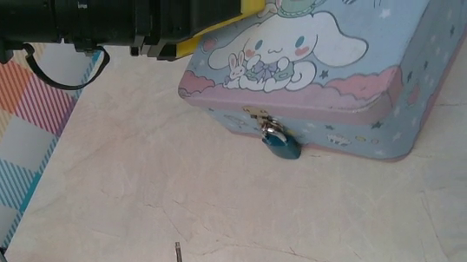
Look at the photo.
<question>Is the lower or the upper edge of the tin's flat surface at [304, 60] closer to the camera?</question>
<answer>lower</answer>
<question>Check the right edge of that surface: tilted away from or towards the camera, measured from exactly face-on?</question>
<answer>towards</answer>
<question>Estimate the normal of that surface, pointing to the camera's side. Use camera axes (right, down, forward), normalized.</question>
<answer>x=-0.57, y=-0.44, z=-0.69</answer>
